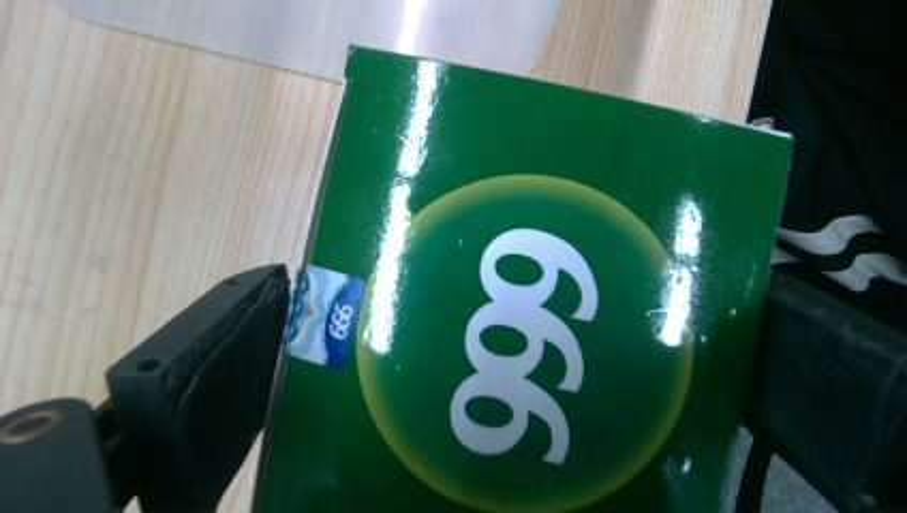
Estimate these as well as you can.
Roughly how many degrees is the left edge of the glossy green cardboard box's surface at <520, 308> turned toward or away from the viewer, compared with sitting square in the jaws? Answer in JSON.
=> {"direction": "toward", "degrees": 1}
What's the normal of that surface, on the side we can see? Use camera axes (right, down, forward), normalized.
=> x=0.02, y=-0.05, z=-1.00
